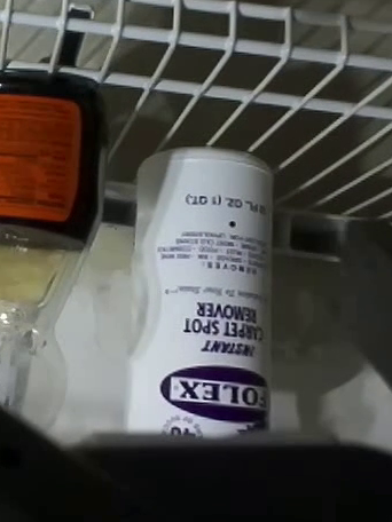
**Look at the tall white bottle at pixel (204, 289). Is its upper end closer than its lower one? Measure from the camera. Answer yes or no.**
No.

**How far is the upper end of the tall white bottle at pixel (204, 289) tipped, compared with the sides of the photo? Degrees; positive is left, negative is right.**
1

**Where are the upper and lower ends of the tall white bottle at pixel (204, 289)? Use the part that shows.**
(202, 148) and (206, 439)

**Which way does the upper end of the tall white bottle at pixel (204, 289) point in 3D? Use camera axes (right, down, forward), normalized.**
x=0.01, y=-0.98, z=0.20

